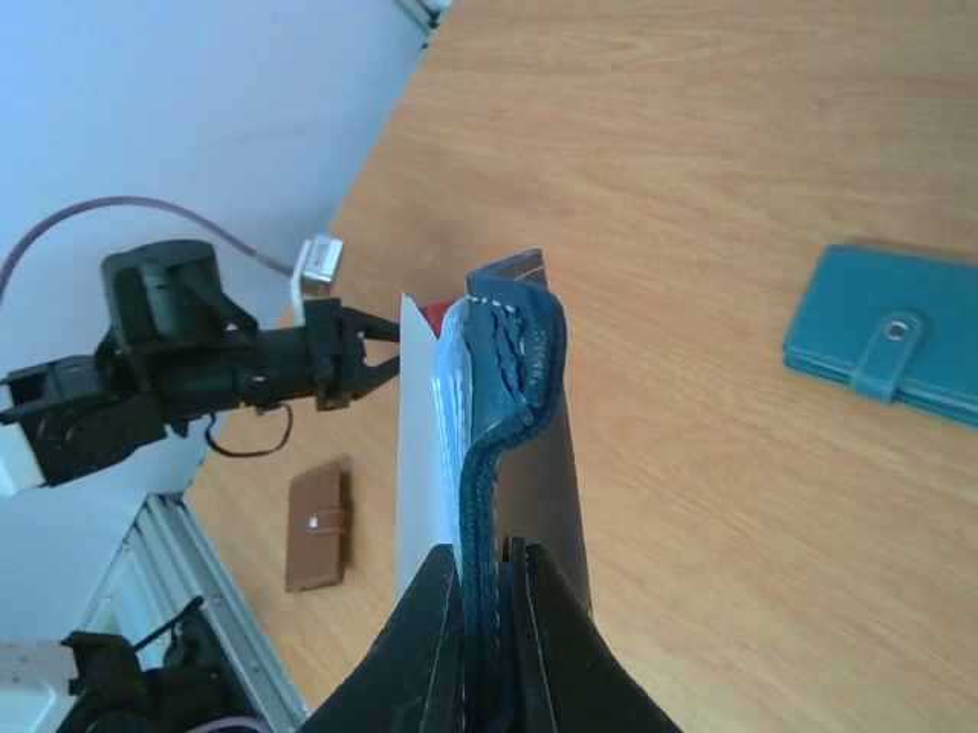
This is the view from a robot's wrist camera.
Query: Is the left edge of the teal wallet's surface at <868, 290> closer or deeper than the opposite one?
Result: deeper
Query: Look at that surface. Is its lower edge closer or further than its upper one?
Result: closer
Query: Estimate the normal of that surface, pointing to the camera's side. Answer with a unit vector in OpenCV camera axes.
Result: x=-0.61, y=-0.33, z=-0.72
